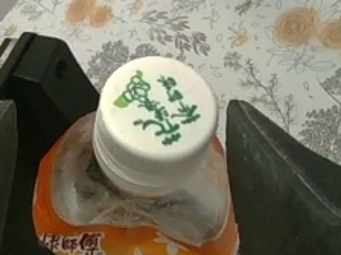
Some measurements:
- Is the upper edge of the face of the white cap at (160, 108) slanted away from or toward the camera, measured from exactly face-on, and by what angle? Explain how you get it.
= Normal (right, down, forward): [0.09, -0.44, -0.89]
Result: Away from the camera by 28 deg
